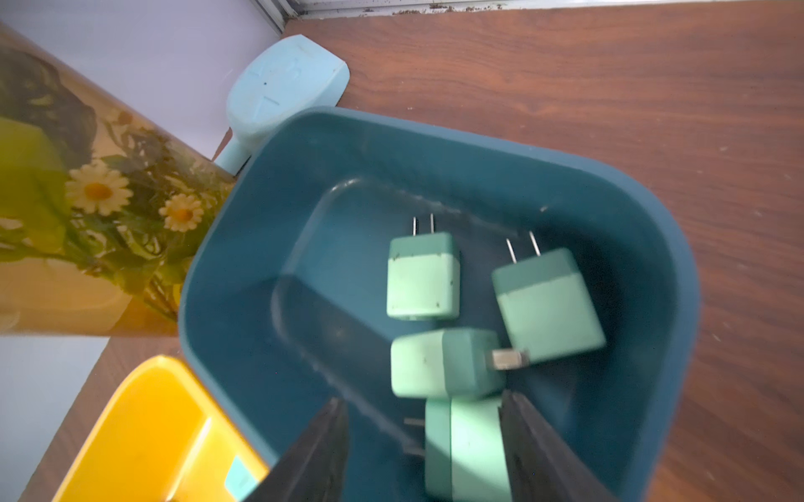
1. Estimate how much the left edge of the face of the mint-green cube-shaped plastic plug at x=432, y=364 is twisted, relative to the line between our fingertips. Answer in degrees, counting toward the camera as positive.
-26
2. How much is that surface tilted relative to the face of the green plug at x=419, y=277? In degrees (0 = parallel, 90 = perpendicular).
7 degrees
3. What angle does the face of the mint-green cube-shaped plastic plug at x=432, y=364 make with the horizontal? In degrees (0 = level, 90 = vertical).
10 degrees
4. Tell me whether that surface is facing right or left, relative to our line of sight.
left
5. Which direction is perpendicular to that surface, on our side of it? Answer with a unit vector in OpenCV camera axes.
x=-0.48, y=-0.23, z=-0.85
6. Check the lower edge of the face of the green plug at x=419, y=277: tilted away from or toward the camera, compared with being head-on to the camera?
toward
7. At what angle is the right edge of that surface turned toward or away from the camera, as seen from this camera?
toward by 23 degrees
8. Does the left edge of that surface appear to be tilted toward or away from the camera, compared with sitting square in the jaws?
away
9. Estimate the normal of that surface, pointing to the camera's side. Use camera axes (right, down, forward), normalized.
x=-0.43, y=-0.35, z=-0.83
